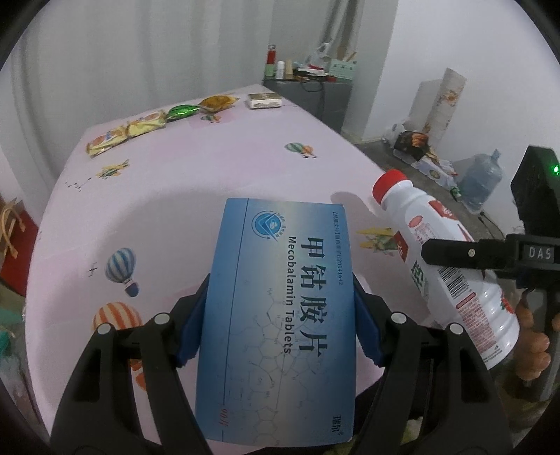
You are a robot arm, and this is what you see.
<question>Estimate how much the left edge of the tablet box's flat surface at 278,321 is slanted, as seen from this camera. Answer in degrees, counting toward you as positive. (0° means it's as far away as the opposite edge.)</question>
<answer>2</answer>
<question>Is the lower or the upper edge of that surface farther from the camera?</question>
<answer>upper</answer>
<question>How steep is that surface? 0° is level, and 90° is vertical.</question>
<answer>6°</answer>
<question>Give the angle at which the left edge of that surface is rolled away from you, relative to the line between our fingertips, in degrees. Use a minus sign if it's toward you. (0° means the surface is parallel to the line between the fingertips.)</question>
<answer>-2</answer>
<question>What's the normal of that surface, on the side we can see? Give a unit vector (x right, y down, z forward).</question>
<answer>x=0.05, y=-0.55, z=-0.83</answer>
